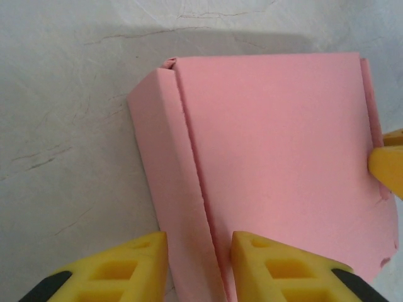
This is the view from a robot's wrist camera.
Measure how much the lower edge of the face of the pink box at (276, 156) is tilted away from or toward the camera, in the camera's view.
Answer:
Toward by 3°
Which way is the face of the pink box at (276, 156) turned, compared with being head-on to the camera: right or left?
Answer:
Right
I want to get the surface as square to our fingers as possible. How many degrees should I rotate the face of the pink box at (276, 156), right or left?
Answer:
Turn it left by 36°
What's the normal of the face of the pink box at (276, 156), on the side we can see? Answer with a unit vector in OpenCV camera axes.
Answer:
[0.55, -0.05, -0.84]
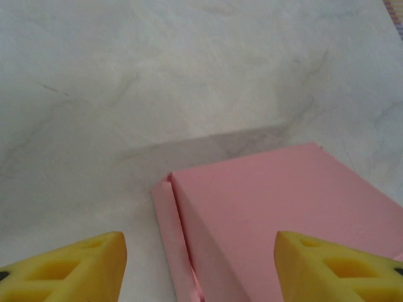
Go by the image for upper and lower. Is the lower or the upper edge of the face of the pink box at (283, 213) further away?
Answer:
Upper
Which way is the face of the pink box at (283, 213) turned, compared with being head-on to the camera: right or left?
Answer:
Right
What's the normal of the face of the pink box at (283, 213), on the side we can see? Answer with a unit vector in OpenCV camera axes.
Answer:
[0.21, -0.78, -0.60]
